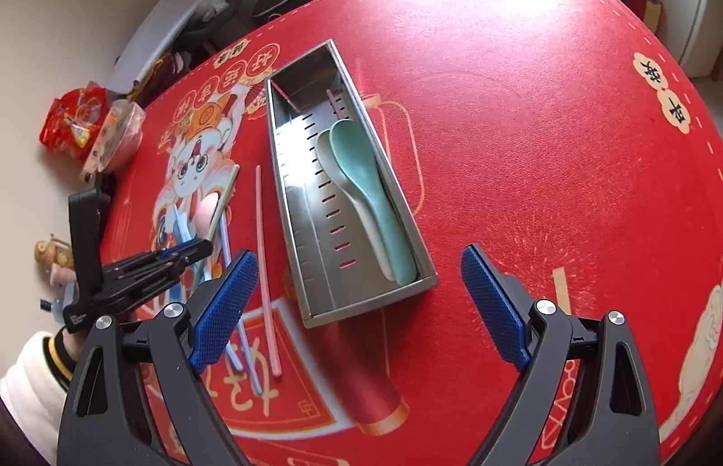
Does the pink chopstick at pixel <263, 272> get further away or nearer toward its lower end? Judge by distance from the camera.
nearer

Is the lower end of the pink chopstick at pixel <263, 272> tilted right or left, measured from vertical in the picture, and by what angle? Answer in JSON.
{"direction": "right", "degrees": 5}

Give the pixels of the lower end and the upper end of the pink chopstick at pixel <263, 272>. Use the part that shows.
<278, 378> and <258, 165>

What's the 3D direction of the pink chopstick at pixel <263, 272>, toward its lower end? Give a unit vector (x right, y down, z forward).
(0.21, 0.92, -0.34)

